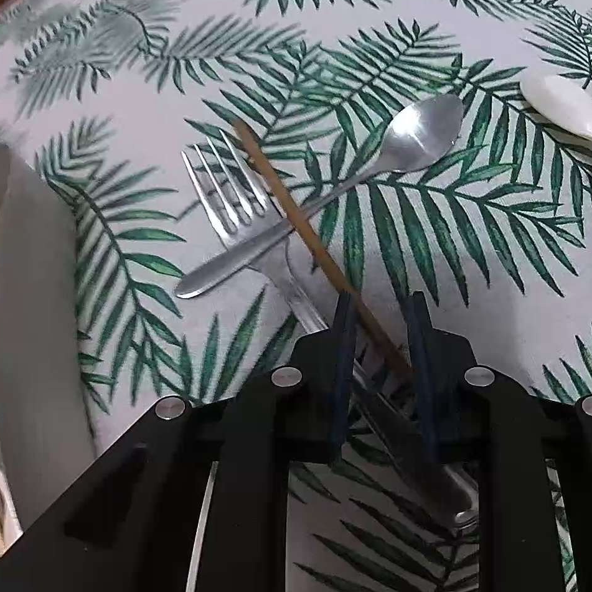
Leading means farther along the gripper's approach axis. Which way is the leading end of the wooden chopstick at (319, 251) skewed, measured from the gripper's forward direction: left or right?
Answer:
left
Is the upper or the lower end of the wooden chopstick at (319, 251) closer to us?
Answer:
lower
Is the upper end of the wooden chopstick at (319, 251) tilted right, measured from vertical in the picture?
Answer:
no
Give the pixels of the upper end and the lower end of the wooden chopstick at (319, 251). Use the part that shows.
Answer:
(235, 120) and (411, 378)
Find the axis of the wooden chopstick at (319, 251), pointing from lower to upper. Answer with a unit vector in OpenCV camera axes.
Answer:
x=-0.51, y=-0.80, z=0.31
